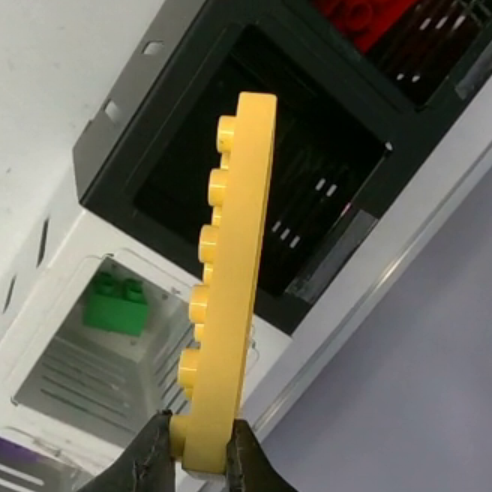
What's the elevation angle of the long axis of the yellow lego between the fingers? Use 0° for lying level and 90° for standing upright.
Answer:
36°
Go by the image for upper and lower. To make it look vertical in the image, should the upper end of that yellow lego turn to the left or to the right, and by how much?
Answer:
turn it left by 8°
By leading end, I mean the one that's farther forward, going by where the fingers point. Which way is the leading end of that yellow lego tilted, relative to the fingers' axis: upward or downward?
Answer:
up
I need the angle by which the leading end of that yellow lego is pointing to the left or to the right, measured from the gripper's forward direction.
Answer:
right by 9°
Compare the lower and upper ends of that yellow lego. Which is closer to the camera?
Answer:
lower
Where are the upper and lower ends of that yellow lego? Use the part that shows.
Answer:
(256, 92) and (200, 472)
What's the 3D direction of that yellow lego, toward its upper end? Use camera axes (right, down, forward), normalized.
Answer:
x=0.13, y=-0.91, z=0.39
